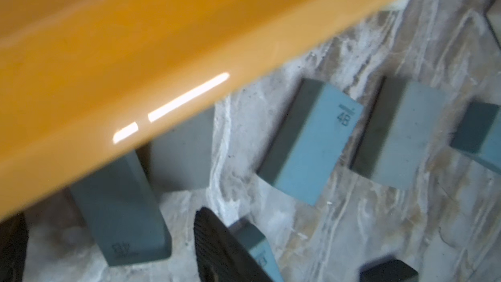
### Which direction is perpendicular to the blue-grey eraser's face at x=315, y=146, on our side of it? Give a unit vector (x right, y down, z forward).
(0.60, 0.34, -0.72)

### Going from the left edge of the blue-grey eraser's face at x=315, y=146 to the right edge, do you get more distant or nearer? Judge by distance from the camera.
More distant.

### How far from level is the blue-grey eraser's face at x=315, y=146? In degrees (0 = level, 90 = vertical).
2 deg.

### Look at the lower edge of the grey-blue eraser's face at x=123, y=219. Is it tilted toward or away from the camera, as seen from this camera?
Away.

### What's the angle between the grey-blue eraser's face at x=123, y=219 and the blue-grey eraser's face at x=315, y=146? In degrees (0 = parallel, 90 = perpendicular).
18 deg.

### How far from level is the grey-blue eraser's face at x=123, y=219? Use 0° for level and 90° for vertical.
19 deg.

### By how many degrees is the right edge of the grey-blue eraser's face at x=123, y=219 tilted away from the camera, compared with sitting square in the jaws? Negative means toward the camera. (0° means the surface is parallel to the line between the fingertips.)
-6

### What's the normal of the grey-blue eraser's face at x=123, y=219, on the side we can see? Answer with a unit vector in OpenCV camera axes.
(0.33, 0.42, -0.85)

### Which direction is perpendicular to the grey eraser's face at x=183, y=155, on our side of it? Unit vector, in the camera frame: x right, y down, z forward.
(0.61, 0.31, -0.73)

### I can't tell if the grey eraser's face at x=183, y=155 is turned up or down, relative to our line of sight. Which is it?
Down.

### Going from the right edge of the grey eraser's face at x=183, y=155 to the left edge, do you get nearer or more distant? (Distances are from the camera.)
Nearer.

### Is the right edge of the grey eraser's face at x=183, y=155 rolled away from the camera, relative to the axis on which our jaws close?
Yep.

